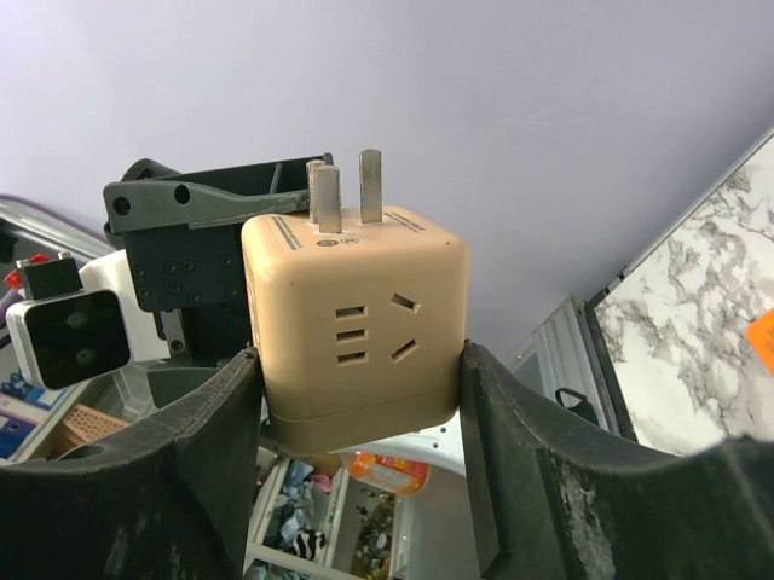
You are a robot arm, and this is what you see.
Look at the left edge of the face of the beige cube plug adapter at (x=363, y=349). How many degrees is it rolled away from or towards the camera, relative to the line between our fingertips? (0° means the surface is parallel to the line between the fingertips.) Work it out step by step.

Normal (right, down, forward): (0.31, 0.35, -0.88)
Line between the fingertips: (1.00, -0.02, -0.02)
Result: 19° towards.

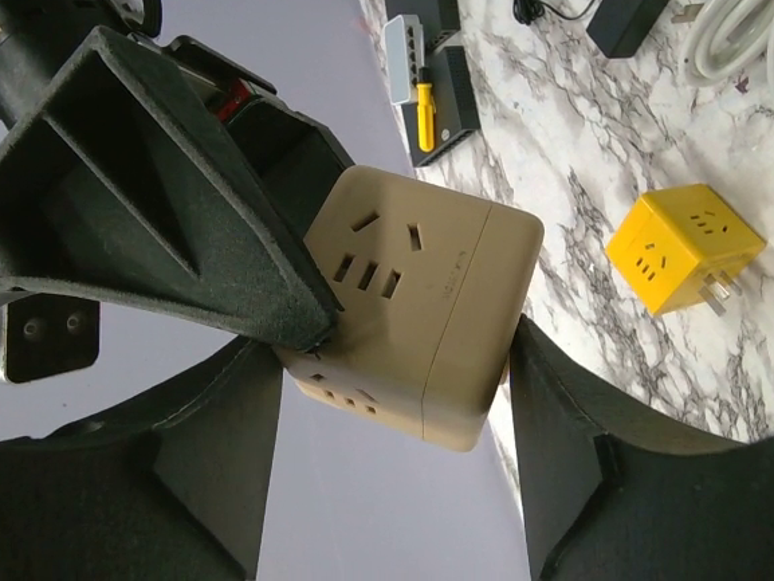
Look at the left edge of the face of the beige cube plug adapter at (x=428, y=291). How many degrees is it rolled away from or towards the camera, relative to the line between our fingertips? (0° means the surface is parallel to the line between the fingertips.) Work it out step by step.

Normal (right, down, forward): (-0.14, -0.37, -0.92)
Line between the fingertips: (1.00, 0.00, -0.07)
Result: 5° away.

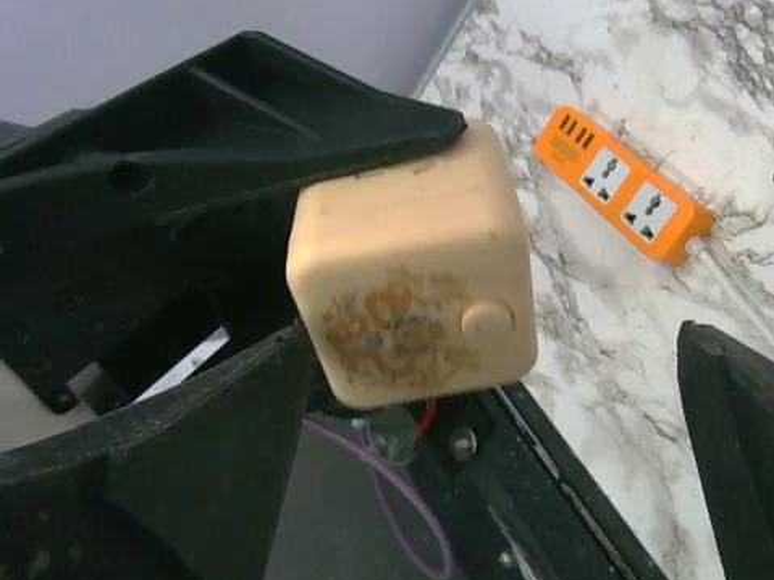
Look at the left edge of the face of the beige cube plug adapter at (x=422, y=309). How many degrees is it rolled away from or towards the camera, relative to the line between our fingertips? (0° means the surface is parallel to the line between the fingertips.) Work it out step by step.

Normal (right, down, forward): (-0.02, 0.64, -0.77)
Line between the fingertips: (0.98, -0.01, -0.22)
Result: 8° towards.

